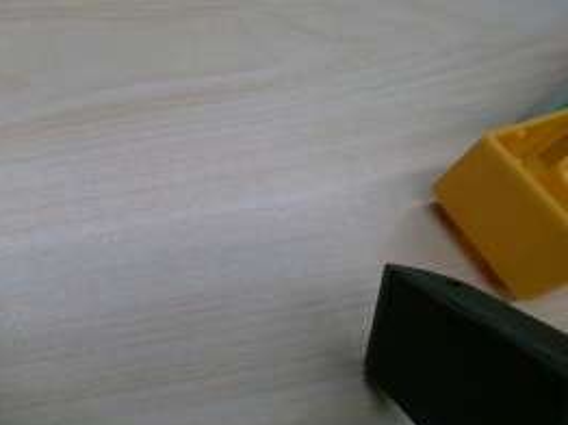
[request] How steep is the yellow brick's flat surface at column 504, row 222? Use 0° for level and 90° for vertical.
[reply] 85°
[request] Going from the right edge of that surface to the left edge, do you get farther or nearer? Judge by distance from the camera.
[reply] farther
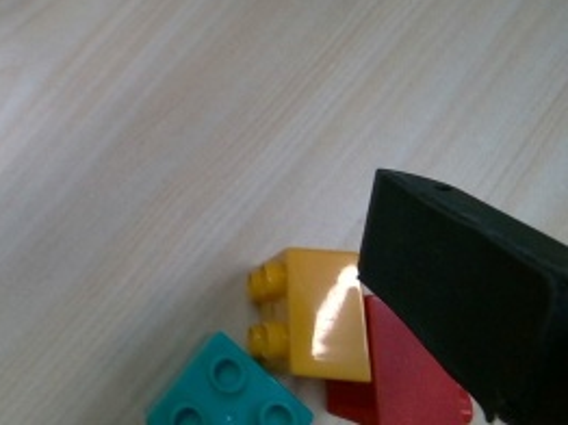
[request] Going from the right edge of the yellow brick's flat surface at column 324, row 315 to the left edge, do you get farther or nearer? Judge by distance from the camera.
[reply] nearer
